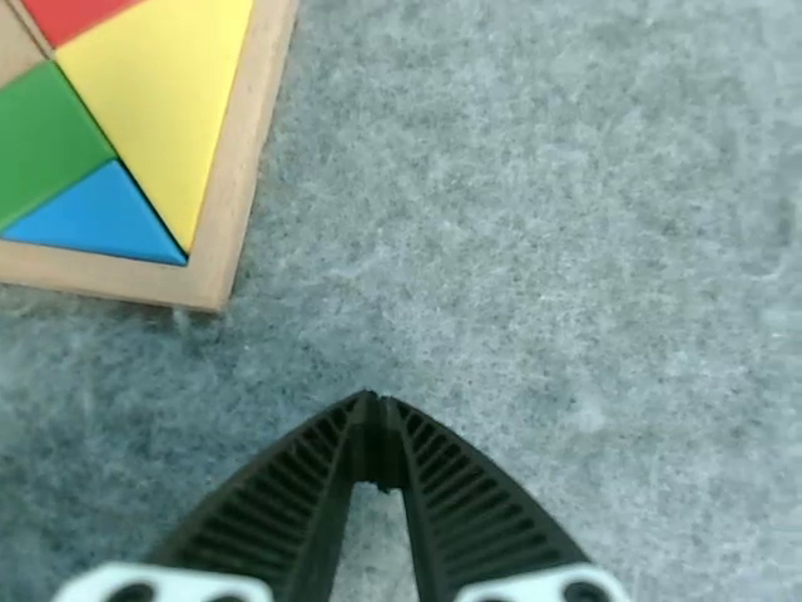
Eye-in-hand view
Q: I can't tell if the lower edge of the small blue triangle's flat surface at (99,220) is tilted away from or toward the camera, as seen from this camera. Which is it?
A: toward
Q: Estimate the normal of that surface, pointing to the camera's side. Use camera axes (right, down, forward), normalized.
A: [0.00, -0.19, -0.98]
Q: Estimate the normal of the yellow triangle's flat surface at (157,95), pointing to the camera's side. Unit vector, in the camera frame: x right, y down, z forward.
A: [0.02, -0.19, -0.98]
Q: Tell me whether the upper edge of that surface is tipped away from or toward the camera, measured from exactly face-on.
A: away
